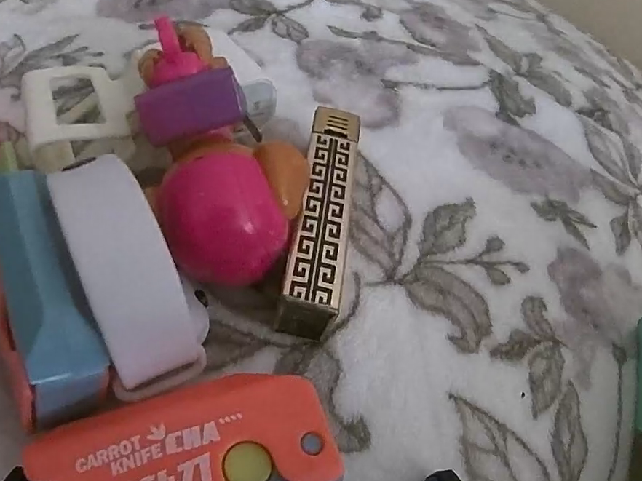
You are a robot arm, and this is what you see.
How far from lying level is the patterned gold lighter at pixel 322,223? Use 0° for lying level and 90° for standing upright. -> 1°.
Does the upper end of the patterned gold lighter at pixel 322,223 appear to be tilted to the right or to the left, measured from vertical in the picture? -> To the right.
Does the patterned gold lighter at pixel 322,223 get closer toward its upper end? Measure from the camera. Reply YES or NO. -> NO
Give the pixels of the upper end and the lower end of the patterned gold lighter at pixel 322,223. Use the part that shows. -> 339,109 and 301,338
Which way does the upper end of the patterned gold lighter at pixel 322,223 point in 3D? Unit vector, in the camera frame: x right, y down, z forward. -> [0.14, -0.80, 0.59]
